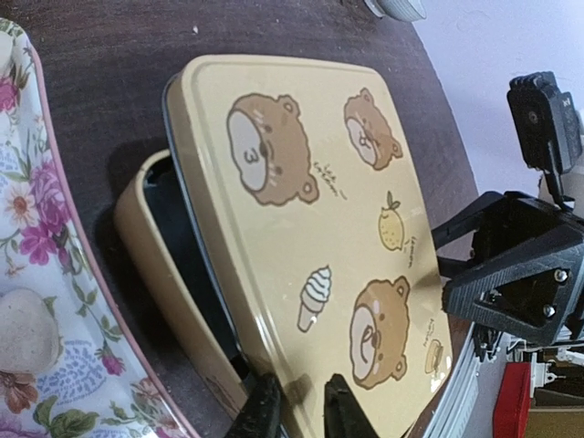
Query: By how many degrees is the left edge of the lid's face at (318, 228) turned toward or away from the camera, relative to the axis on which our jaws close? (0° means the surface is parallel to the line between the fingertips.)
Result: 41° toward
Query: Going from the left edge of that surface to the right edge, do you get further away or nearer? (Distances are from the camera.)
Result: further away
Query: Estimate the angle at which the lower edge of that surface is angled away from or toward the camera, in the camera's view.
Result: 7° toward
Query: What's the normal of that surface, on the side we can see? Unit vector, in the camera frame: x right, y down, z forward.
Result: x=0.63, y=-0.12, z=-0.77
